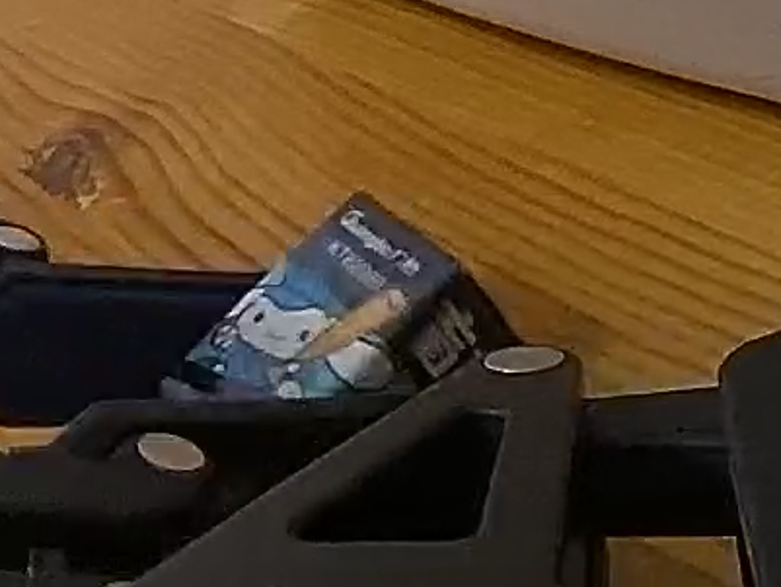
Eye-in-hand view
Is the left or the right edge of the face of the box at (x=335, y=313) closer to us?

Right

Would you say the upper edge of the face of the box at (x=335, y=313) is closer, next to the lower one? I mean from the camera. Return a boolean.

False

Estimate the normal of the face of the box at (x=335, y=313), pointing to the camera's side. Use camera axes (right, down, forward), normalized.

[-0.44, -0.66, -0.61]

